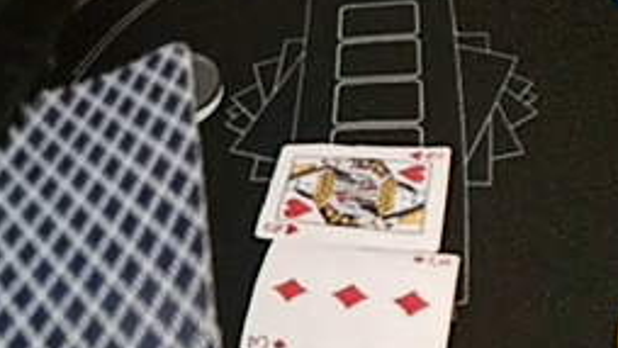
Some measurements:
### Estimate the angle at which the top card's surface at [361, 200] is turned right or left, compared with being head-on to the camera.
9° left

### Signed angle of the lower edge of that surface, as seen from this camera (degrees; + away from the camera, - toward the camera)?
-43

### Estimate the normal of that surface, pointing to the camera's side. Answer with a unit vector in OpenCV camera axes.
[-0.17, -0.69, -0.70]

